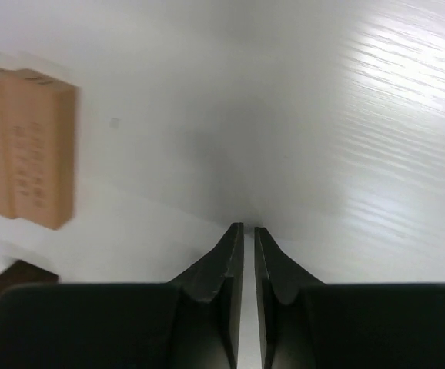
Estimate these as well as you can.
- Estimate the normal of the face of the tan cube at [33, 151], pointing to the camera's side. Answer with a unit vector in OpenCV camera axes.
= (-0.25, 0.43, -0.87)
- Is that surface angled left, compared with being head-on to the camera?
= Yes.
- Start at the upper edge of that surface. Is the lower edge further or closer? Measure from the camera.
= Further.
